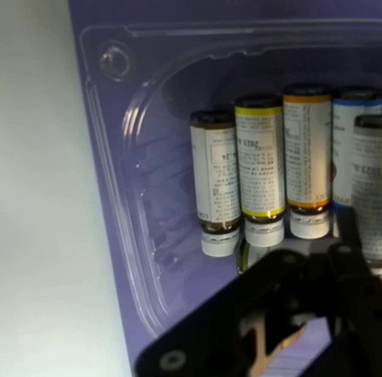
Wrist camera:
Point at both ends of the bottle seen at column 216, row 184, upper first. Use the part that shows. column 212, row 110 and column 219, row 256
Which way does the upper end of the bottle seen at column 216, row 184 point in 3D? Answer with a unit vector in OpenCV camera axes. x=-0.07, y=-0.94, z=-0.34
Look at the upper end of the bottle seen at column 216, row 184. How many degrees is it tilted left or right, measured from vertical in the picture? left by 3 degrees
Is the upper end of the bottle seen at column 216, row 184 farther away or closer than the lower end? closer
